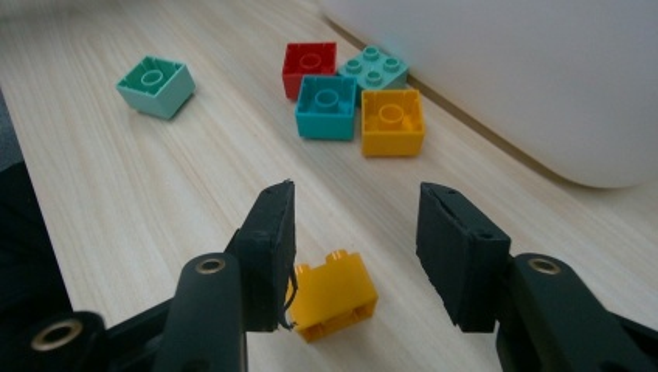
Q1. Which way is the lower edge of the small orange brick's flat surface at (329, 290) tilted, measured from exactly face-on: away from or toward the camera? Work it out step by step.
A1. Normal (right, down, forward): (-0.08, -0.43, -0.90)
Result: Toward

